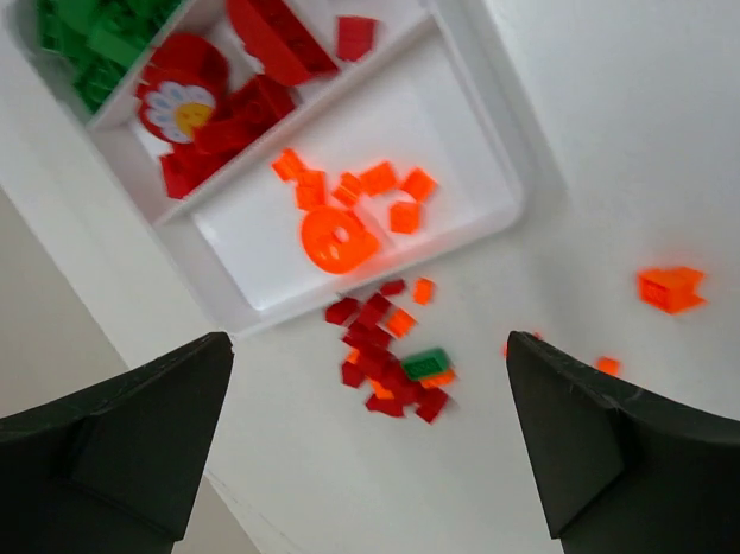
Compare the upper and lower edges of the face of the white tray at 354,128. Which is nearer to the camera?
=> the upper edge
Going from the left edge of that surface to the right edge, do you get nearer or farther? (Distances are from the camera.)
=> nearer
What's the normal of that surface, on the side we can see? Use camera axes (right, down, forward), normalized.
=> (-0.46, 0.44, -0.77)
